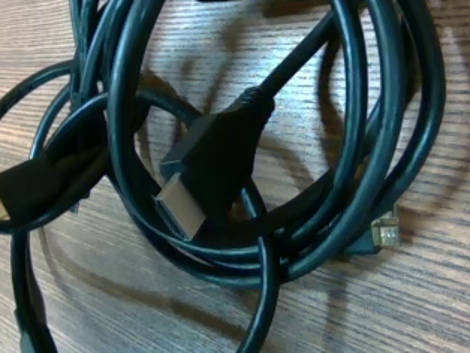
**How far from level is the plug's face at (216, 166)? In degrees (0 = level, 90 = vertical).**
89°

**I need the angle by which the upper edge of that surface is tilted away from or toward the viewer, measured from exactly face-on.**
Toward by 1°

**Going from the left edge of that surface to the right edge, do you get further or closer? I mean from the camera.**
Further

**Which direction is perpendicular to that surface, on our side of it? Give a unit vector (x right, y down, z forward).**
[0.78, 0.02, -0.63]

